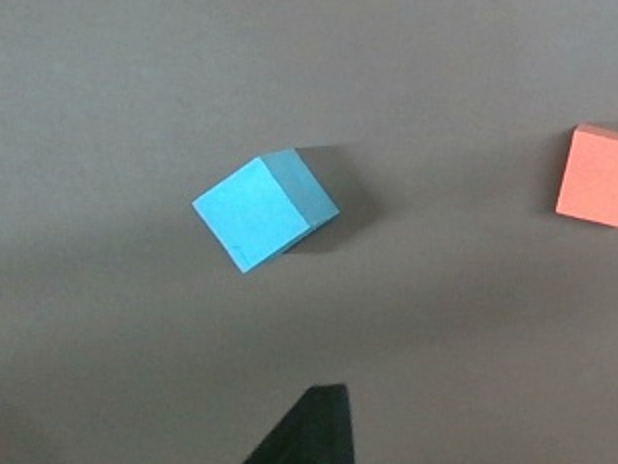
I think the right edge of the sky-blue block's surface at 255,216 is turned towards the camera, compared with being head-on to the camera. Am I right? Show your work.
Normal (right, down, forward): x=-0.39, y=0.23, z=-0.89
Result: yes
